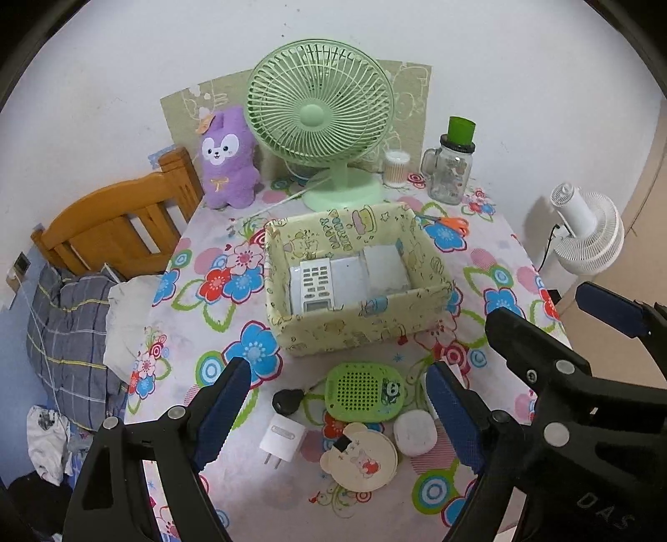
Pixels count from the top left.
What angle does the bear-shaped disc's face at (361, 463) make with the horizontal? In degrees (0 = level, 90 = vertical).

1 degree

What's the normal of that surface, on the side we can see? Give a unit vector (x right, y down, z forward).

[-0.07, -0.64, -0.77]

